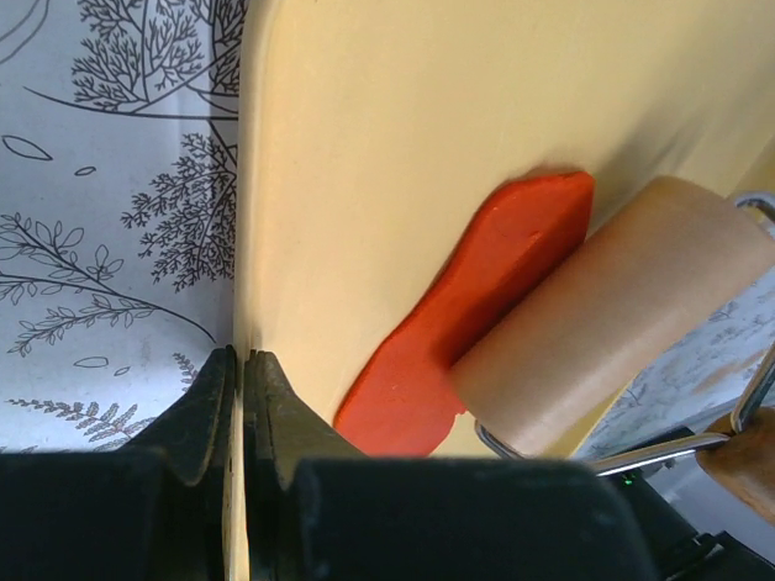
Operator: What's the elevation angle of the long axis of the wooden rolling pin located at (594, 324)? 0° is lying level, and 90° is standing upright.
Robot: 1°
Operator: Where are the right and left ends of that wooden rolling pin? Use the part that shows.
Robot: (731, 203) and (482, 424)
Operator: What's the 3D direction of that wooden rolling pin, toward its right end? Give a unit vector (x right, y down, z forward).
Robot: (0.67, -0.73, -0.13)
